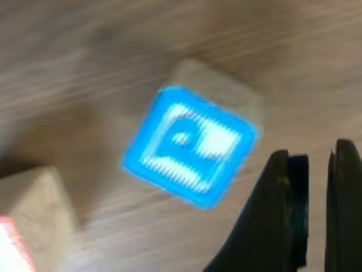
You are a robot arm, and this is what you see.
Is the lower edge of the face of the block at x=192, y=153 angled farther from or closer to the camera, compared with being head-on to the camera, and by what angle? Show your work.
Normal (right, down, forward): (-0.14, 0.39, -0.91)
Result: Farther by 25°.

